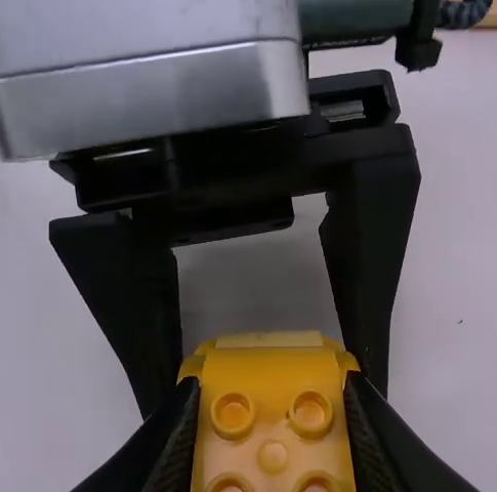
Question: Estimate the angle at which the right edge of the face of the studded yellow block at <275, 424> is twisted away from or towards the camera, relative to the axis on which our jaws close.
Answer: 2 degrees away

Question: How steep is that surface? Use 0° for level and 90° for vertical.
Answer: 7 degrees

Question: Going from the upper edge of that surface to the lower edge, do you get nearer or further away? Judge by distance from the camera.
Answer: nearer

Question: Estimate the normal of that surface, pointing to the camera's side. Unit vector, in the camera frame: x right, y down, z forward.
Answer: x=-0.03, y=-0.56, z=-0.83

